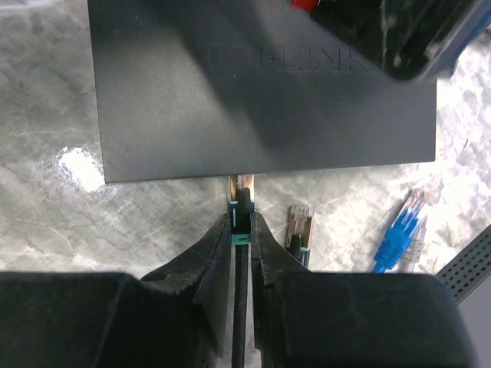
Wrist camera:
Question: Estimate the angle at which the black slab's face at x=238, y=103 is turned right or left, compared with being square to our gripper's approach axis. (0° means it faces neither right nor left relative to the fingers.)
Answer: Right by 15°.

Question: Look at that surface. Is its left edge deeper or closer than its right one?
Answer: Closer.

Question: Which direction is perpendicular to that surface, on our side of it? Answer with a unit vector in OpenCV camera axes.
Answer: [0.18, 0.17, -0.97]

